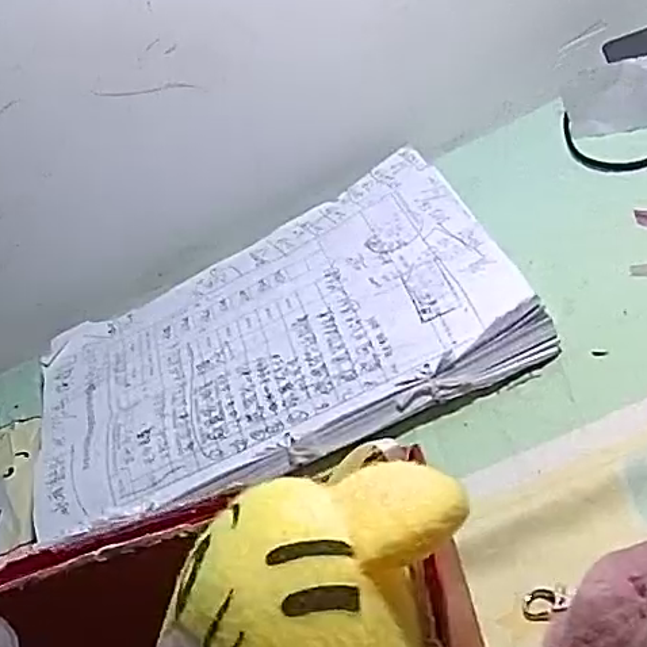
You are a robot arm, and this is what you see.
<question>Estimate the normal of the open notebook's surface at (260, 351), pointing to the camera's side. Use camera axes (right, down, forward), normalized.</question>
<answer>x=-0.39, y=-0.79, z=-0.48</answer>
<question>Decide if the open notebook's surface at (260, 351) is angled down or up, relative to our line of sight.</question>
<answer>up</answer>
